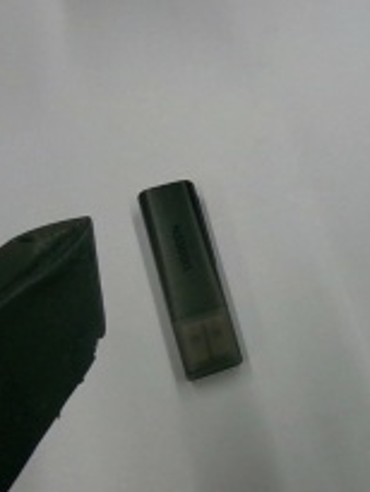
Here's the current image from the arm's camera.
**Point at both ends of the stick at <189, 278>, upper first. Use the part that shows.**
<164, 184> and <214, 373>

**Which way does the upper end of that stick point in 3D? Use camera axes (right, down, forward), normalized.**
(-0.23, -0.86, 0.45)

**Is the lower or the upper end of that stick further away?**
upper

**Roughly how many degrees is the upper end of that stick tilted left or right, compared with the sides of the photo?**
15° left

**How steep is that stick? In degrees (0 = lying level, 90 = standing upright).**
2°

